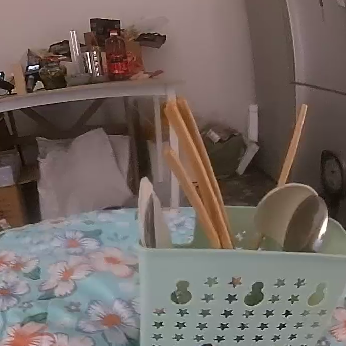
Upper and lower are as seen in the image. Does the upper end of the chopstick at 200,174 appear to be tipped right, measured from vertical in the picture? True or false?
False.
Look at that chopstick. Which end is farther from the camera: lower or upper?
The lower end.
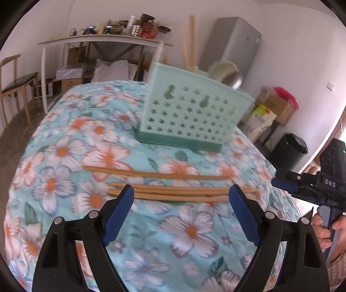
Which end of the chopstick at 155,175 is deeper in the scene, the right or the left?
The right end.
